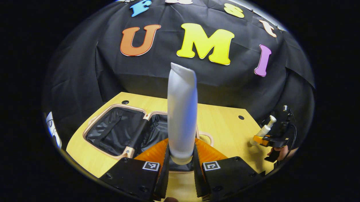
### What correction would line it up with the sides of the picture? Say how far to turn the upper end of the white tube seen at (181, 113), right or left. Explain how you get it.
Ends: upper (182, 62); lower (180, 164)
Result: Turn it left by 1 deg.

